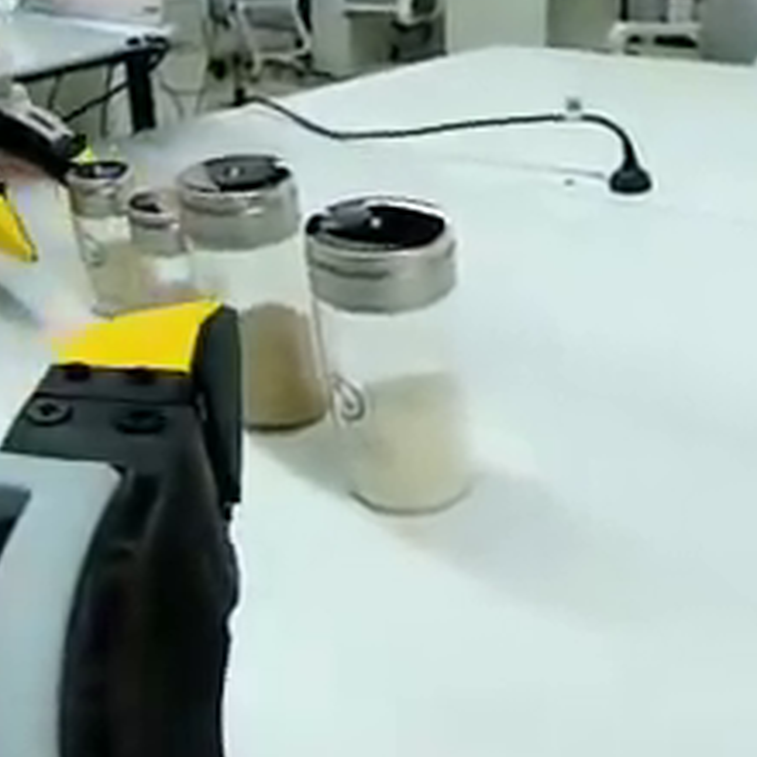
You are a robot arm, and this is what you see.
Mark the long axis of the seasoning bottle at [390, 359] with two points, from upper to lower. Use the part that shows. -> [364, 202] and [424, 512]
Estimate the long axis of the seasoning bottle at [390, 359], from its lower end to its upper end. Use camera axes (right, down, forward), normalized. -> x=-0.14, y=-0.82, z=-0.55
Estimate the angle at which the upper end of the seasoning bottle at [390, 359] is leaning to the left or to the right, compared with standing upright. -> 2 degrees to the left
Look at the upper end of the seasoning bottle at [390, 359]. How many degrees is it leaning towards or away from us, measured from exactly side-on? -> 34 degrees towards us
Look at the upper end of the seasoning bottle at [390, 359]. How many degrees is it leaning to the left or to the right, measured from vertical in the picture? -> 11 degrees to the left
